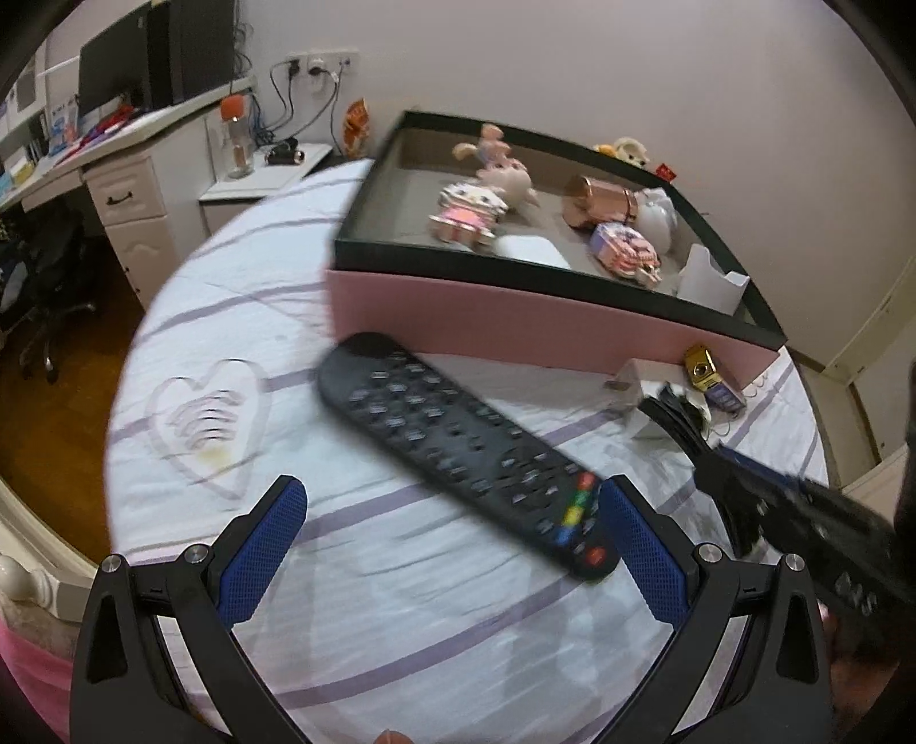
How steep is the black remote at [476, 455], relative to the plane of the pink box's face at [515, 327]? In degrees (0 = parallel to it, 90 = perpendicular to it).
33°

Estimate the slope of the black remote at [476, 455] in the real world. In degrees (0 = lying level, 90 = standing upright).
2°

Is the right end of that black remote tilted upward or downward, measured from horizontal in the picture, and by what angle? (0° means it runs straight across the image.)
down by 35°

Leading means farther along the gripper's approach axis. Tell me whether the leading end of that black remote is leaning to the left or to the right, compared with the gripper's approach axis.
left

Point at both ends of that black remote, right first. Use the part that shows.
[624, 553] and [332, 348]

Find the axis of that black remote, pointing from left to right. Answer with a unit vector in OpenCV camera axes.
[0.81, 0.56, -0.16]

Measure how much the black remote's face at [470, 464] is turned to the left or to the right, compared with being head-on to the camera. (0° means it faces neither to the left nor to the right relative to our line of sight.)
right by 15°

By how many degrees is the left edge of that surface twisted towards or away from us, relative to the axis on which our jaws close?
towards by 10°

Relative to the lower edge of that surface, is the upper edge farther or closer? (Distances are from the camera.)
farther

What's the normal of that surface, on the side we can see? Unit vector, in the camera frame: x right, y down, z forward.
[0.22, -0.55, -0.80]

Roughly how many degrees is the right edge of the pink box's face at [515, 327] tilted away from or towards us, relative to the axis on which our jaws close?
towards by 1°

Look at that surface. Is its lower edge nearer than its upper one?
nope

